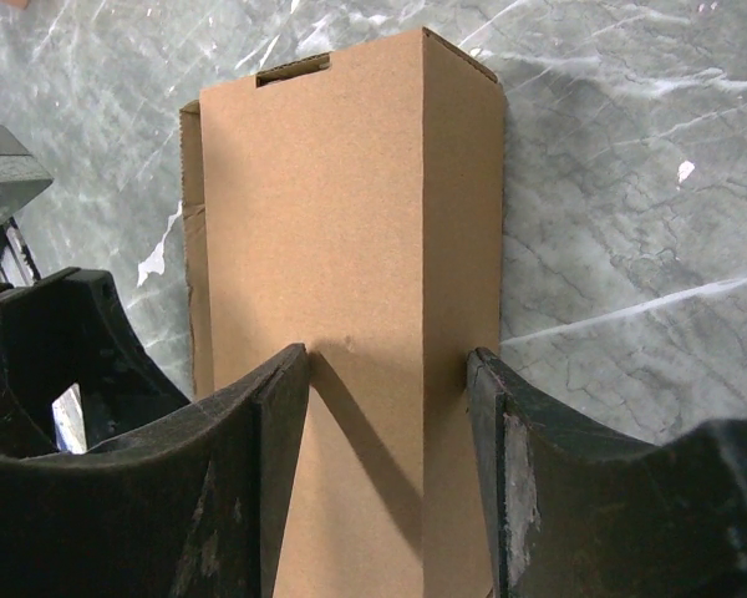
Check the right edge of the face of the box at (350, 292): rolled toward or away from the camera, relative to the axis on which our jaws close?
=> Toward
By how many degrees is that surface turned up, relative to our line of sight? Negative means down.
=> -6
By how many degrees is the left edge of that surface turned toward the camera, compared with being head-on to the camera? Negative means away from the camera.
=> -38
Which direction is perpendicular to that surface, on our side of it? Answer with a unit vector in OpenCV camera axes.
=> x=-0.58, y=0.10, z=-0.81
